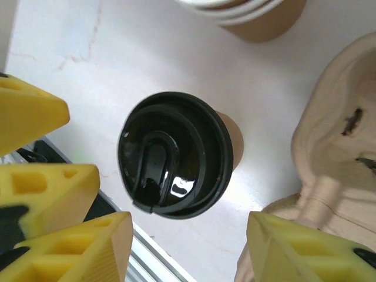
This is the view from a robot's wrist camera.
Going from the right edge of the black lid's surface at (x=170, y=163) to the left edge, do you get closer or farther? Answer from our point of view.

farther

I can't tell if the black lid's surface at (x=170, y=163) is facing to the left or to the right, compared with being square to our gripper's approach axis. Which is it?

to the left

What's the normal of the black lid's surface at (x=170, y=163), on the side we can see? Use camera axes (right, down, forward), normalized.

[-0.42, 0.05, -0.91]

